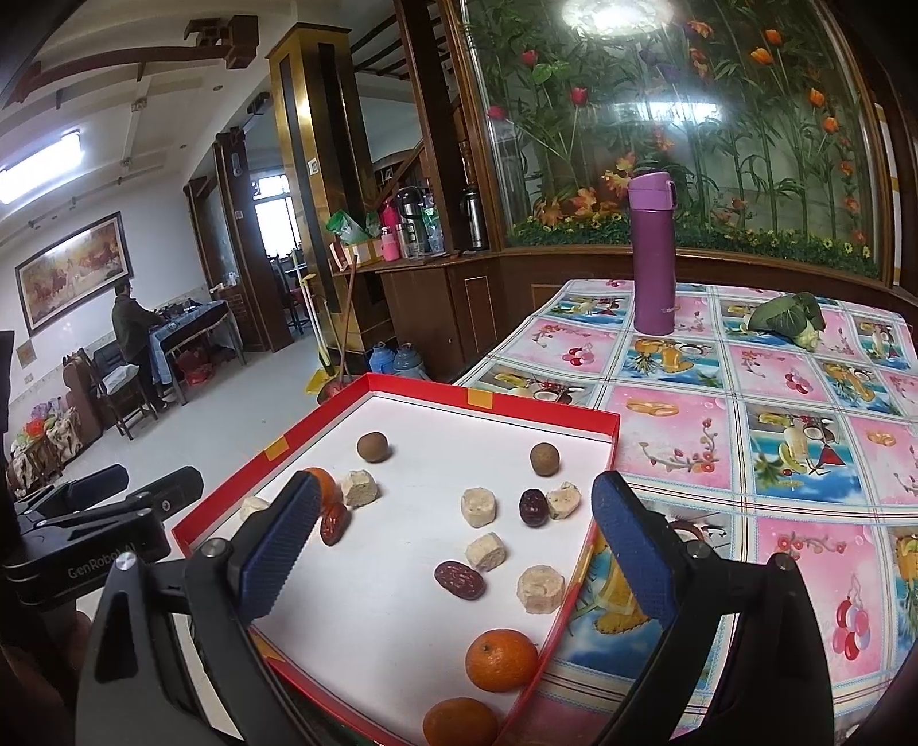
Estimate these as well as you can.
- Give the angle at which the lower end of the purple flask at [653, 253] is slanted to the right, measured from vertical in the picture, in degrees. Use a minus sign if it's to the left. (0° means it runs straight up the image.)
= 3
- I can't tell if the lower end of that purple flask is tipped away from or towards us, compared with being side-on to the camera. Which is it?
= Away from us.
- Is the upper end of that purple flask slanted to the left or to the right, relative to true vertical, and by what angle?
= 3 degrees to the left.
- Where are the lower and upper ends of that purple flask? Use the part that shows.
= [653, 335] and [645, 171]
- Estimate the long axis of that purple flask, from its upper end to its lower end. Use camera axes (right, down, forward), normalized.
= x=0.18, y=0.88, z=0.45
